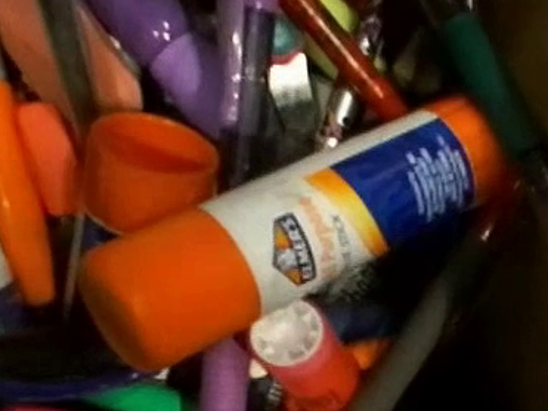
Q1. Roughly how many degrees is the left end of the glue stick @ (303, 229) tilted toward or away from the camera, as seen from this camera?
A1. 25 degrees toward

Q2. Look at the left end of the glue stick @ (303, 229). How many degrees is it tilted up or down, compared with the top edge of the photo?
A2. 26 degrees down

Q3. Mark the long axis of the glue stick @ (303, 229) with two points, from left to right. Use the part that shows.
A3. (99, 329) and (493, 135)

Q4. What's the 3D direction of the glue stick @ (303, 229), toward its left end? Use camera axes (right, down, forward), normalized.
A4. x=-0.82, y=0.42, z=-0.39

